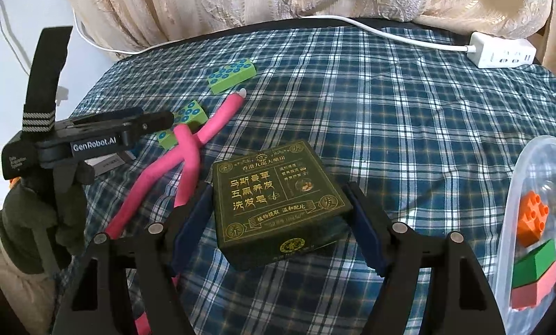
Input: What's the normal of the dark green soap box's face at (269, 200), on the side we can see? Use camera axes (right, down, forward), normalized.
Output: (-0.13, -0.71, -0.70)
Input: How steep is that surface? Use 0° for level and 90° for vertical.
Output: 14°
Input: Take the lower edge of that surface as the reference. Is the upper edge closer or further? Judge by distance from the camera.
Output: further
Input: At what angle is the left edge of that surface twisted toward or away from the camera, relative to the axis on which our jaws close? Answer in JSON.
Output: {"direction": "away", "degrees": 7}
